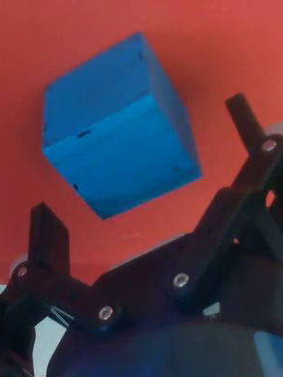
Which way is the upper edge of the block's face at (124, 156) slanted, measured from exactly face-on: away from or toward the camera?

toward

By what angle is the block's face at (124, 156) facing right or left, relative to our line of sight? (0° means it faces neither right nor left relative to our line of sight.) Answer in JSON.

{"direction": "right", "degrees": 4}

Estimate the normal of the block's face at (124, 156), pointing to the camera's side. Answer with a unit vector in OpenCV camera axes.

[0.07, 0.69, -0.72]

